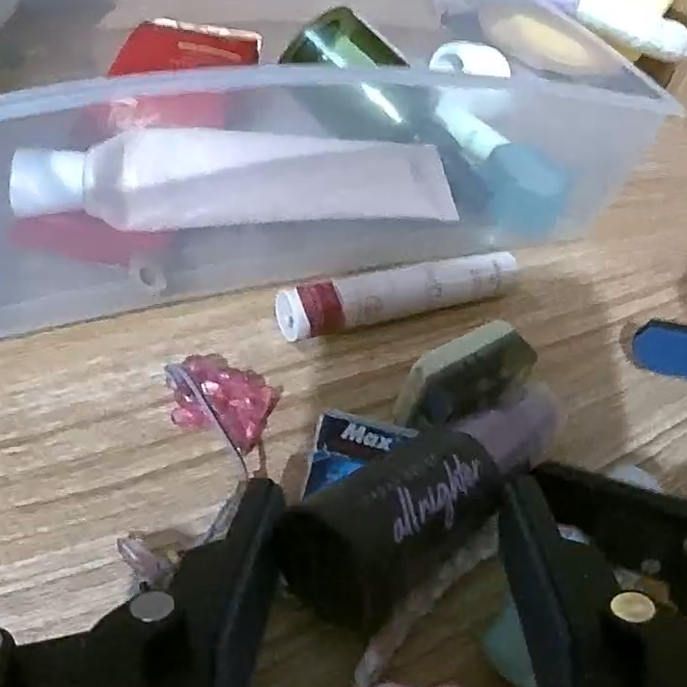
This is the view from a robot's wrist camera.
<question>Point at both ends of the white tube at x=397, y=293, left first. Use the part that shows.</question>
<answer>x=276, y=317 and x=518, y=270</answer>
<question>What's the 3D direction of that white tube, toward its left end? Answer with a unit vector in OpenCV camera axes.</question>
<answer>[-0.88, 0.21, -0.42]</answer>
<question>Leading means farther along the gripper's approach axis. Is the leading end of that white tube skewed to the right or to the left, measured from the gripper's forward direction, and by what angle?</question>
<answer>to the right by 59°</answer>
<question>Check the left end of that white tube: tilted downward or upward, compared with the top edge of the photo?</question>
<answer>downward</answer>
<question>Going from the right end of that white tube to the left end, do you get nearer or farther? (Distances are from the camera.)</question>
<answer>nearer</answer>
